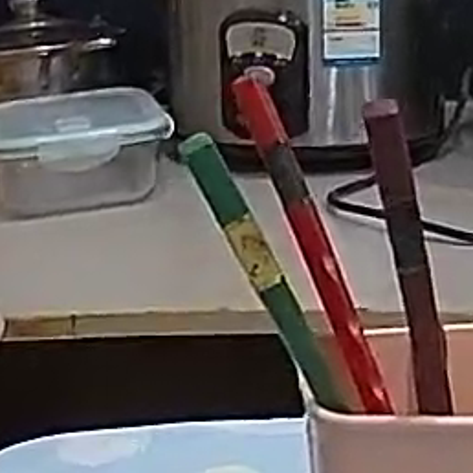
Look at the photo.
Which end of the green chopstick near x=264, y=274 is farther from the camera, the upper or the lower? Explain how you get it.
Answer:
Ends: lower x=338, y=414; upper x=188, y=136
Axis, upper to lower (right, down, forward): [0.41, 0.77, 0.49]
Result: Lower
